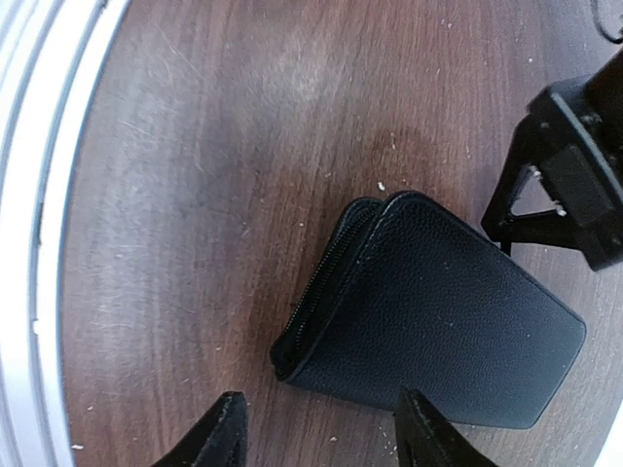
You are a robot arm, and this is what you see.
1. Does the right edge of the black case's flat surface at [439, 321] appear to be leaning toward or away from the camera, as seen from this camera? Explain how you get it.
Normal (right, down, forward): x=0.24, y=0.09, z=-0.97
Result: away from the camera
